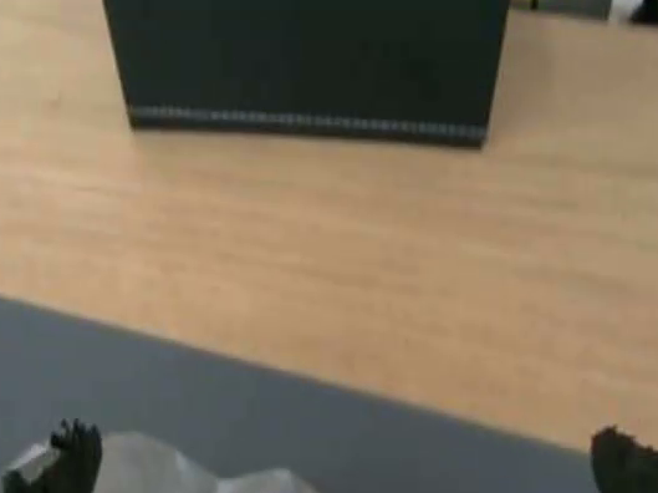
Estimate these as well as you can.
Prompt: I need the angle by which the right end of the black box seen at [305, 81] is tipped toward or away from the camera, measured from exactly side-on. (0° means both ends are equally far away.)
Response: Toward the camera by 8°

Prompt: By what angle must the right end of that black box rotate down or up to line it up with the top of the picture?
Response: Turn it up by 2°

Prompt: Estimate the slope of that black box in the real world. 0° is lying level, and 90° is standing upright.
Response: 1°

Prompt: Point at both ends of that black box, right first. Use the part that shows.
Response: [499, 88] and [110, 75]

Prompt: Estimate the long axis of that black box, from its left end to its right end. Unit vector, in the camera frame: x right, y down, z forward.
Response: [1.00, 0.05, -0.08]

